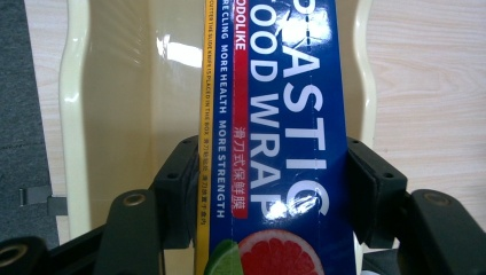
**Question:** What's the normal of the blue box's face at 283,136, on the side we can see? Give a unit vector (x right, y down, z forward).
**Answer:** (0.07, -0.22, -0.97)

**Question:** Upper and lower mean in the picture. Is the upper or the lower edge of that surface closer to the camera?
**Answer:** Lower.

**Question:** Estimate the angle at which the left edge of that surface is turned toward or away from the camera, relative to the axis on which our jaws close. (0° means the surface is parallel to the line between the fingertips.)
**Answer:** 4 deg toward.

